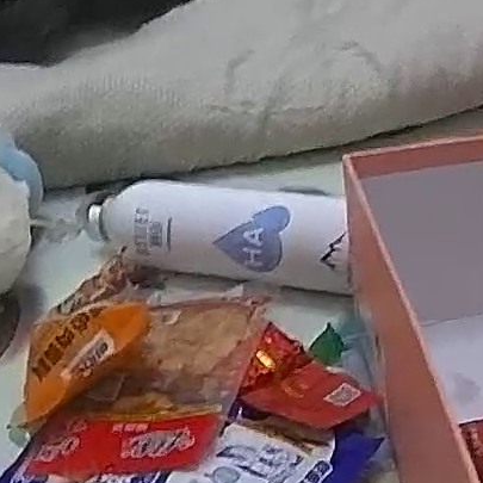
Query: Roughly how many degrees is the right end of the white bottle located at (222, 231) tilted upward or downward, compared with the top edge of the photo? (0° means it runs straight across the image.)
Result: 7 degrees down.
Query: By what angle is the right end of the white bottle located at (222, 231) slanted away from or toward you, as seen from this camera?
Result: 25 degrees toward.
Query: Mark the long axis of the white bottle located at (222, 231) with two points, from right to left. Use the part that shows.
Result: (356, 249) and (88, 216)
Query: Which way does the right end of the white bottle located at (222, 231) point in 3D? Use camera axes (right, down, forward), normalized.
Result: [0.91, 0.12, -0.40]
